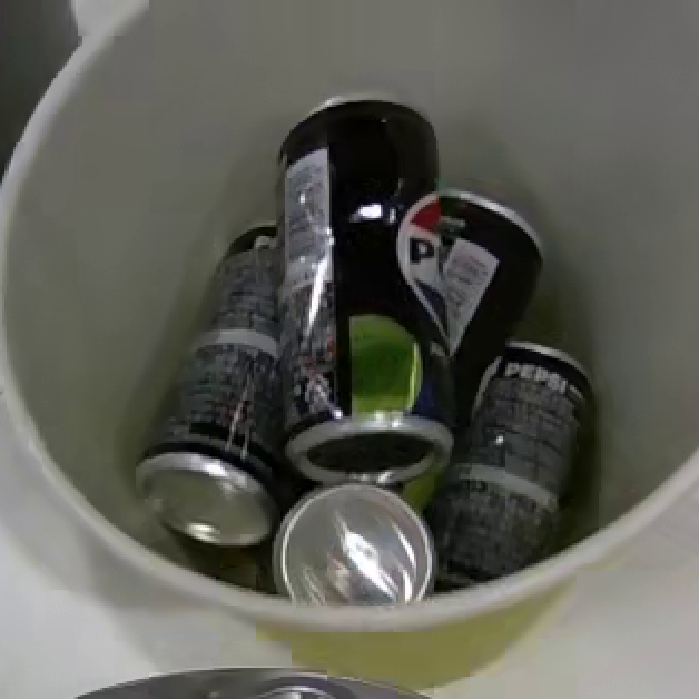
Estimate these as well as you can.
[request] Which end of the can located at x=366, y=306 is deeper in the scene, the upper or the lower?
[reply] Upper
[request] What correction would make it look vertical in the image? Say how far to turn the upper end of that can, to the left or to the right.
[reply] Turn it right by 1°
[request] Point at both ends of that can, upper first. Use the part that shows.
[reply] x=362, y=97 and x=370, y=485
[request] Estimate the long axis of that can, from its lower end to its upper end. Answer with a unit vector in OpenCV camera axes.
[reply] (-0.04, -0.91, 0.40)
